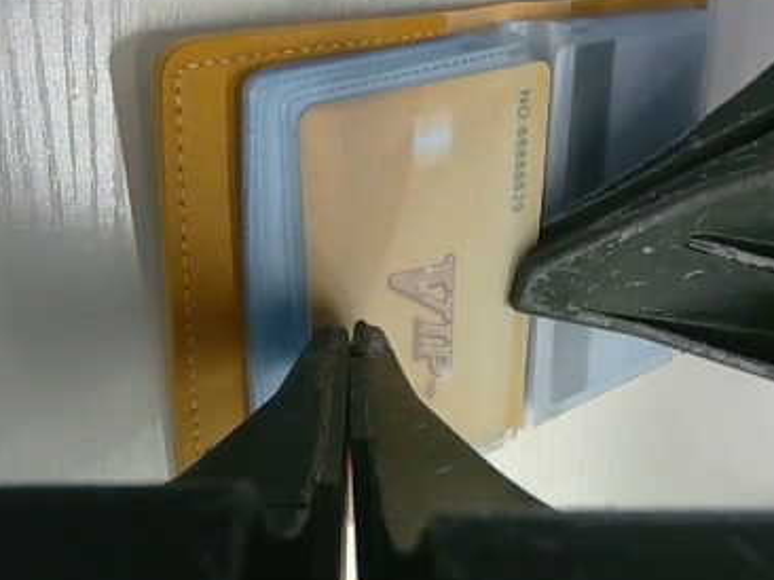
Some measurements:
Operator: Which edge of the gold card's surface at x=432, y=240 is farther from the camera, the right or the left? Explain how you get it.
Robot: Normal (right, down, forward): [0.61, 0.33, -0.72]
Result: Right
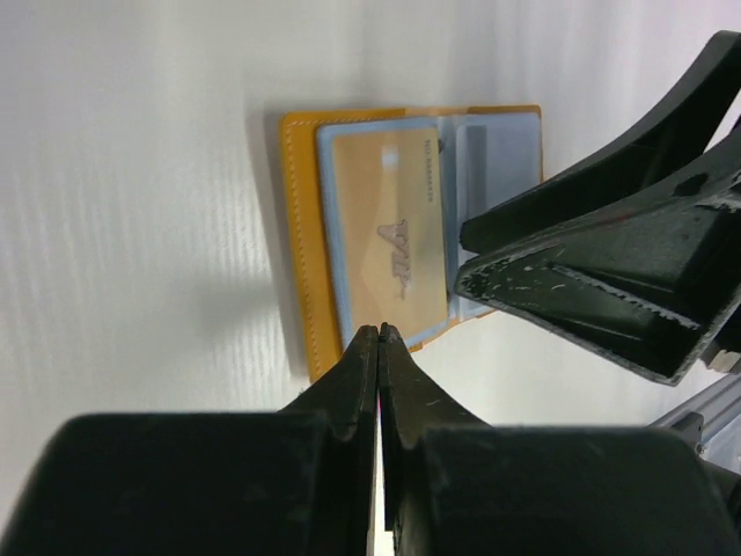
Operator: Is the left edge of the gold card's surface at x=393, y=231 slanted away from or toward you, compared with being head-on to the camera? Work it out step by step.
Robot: Normal (right, down, forward): [0.57, 0.18, -0.80]
Result: Toward
